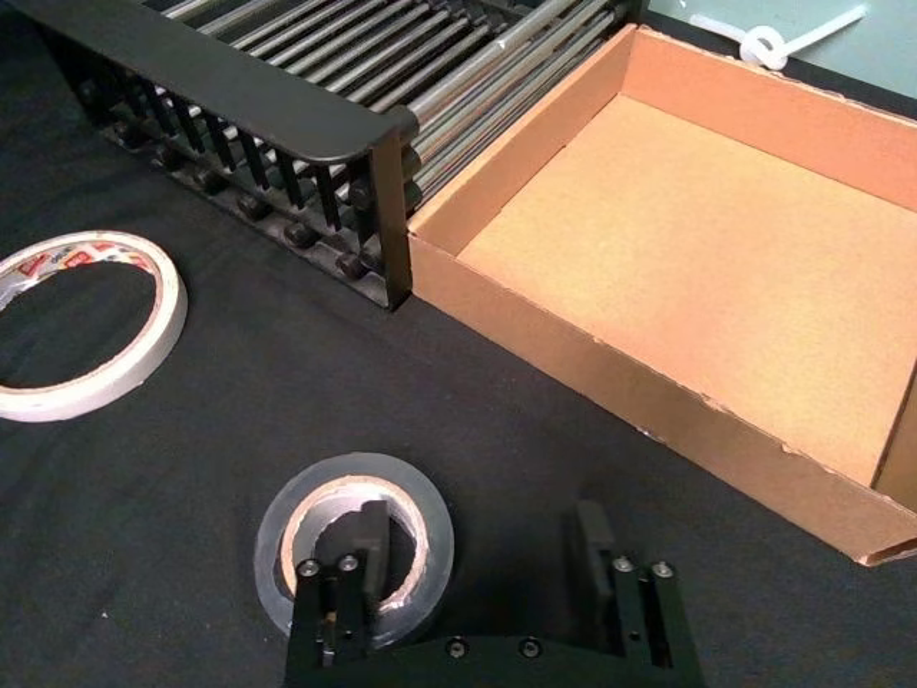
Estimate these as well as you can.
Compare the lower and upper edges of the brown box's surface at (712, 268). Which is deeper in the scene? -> Upper.
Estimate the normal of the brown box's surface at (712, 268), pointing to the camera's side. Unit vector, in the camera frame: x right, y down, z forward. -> [0.00, -0.56, -0.83]
